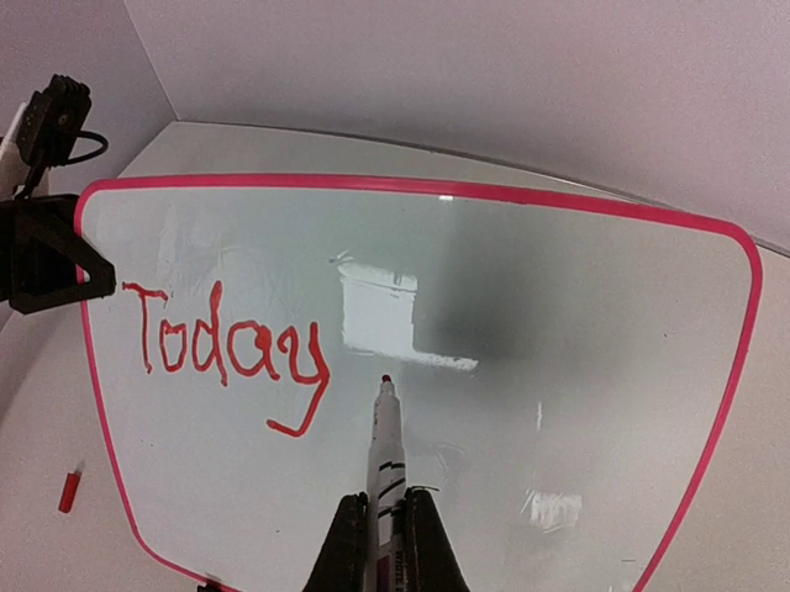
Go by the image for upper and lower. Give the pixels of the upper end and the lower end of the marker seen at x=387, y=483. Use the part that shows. x=386, y=375 and x=389, y=591
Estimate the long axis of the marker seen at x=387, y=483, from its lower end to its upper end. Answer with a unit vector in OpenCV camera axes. x=-0.02, y=-0.27, z=0.96
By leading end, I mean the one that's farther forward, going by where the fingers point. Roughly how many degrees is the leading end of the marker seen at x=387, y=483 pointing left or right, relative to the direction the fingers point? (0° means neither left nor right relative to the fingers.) 0 degrees.
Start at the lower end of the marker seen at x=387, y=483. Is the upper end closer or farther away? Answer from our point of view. Farther away.
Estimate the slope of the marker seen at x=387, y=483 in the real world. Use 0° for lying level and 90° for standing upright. 41 degrees.
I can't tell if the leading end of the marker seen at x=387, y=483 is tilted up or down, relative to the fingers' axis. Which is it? Down.
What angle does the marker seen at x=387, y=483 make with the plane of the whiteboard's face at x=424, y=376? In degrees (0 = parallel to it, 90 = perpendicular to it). 78 degrees.
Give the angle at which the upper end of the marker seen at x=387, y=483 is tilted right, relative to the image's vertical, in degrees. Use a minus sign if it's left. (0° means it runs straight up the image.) -1
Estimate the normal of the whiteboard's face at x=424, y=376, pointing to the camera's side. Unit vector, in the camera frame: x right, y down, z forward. x=-0.18, y=0.21, z=-0.96
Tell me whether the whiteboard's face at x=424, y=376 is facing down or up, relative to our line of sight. Down.
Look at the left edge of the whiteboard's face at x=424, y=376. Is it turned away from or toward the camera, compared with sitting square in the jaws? Away.
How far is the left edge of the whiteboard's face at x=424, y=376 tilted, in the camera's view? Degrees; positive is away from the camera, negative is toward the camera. 7
